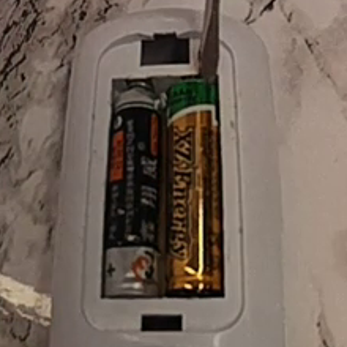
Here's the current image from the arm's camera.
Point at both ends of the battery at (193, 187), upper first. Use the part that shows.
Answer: (193, 79) and (192, 296)
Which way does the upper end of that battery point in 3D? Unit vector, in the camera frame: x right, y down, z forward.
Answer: [0.02, -0.91, 0.42]
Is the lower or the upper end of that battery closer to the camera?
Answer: the lower end
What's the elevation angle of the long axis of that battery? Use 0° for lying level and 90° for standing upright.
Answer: 1°
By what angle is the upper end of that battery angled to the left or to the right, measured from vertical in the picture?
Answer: 0°
